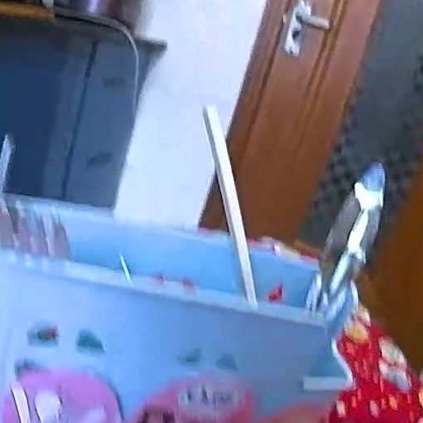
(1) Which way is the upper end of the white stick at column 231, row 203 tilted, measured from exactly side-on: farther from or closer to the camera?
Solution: Farther from the camera
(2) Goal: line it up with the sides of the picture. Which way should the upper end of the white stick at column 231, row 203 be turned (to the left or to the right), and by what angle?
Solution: Turn it to the right by 12°
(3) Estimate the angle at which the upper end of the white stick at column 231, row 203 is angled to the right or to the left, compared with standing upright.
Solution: To the left by 33°
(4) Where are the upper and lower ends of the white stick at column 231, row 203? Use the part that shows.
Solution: column 207, row 106 and column 250, row 301
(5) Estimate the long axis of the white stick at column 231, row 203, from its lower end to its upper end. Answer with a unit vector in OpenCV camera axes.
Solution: (-0.18, -0.97, 0.16)
